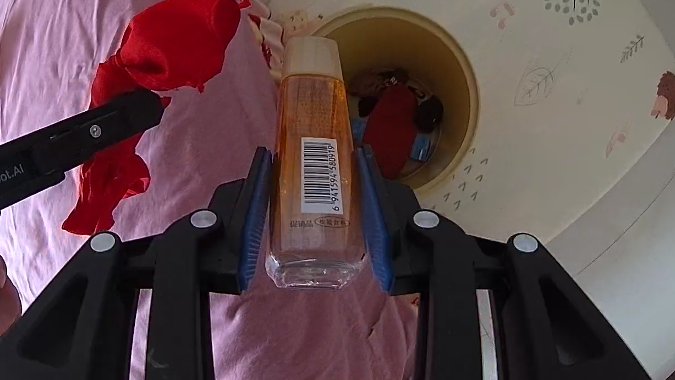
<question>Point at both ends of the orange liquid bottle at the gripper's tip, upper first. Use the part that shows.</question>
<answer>[308, 37] and [320, 288]</answer>
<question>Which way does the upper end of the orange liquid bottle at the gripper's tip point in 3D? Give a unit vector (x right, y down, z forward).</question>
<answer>[-0.08, -0.88, 0.48]</answer>
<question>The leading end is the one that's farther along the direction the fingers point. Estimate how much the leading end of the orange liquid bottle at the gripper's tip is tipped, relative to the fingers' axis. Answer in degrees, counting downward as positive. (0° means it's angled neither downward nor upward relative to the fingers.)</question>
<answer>-26</answer>
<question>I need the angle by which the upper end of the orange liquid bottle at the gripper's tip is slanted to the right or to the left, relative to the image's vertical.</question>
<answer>3 deg to the left</answer>
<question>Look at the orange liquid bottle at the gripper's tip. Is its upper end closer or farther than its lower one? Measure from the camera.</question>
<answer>farther</answer>
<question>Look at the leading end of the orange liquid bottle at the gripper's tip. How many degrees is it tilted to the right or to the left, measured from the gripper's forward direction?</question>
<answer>2 deg to the left</answer>
